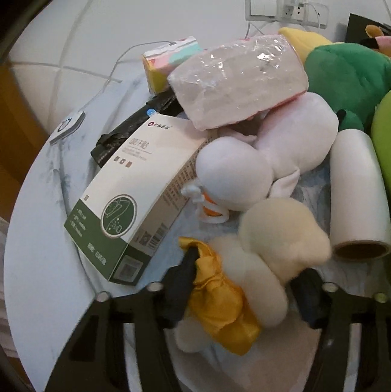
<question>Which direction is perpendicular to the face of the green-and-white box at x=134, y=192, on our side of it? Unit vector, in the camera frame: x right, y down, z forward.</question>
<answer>(-0.21, -0.50, -0.84)</answer>
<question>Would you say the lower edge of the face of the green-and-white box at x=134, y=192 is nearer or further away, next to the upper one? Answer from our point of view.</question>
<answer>Nearer.</answer>
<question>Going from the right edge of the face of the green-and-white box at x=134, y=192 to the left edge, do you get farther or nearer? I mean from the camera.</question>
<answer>Farther.</answer>
